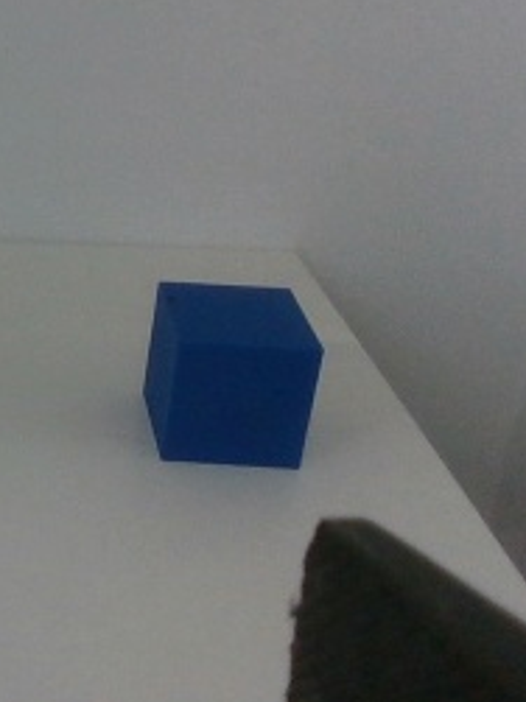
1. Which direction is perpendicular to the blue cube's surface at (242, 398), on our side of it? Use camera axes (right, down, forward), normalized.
x=0.22, y=0.47, z=-0.86
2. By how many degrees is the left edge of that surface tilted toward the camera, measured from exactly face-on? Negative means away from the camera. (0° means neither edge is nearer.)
13
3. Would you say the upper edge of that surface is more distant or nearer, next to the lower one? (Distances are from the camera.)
Nearer.
